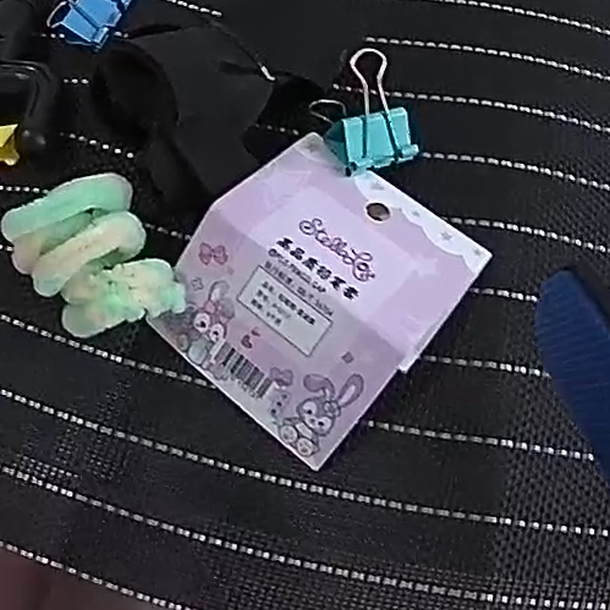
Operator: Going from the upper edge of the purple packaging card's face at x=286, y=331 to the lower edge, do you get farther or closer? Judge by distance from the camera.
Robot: Farther.
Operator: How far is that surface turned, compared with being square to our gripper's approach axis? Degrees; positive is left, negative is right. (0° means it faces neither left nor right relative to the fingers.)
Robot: 31
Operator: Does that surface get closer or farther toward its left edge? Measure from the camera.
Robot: Farther.
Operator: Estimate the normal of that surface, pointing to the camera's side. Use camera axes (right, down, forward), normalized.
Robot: (-0.37, 0.12, -0.92)
